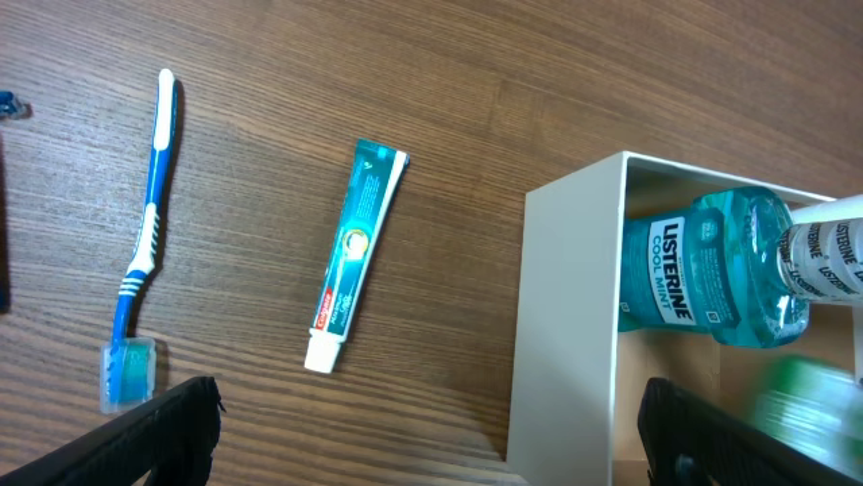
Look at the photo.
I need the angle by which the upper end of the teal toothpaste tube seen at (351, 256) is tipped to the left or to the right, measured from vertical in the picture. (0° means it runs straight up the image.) 17° right
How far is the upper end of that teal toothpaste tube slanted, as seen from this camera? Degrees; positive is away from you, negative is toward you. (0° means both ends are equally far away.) 12
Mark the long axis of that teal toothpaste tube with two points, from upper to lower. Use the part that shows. (384, 145) and (317, 371)
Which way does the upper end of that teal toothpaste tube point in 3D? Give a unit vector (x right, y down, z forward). (0.23, -0.93, 0.27)
